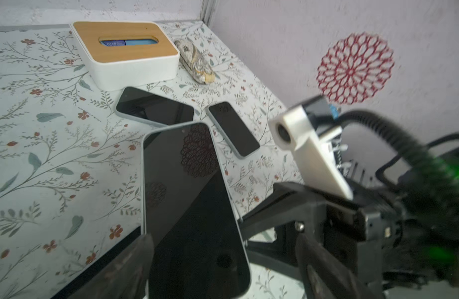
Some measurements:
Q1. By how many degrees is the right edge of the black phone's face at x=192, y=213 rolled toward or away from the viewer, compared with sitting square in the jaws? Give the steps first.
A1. Normal (right, down, forward): [0.04, -0.51, -0.86]
Line between the fingertips: [1.00, 0.00, 0.01]
Result: 2° away

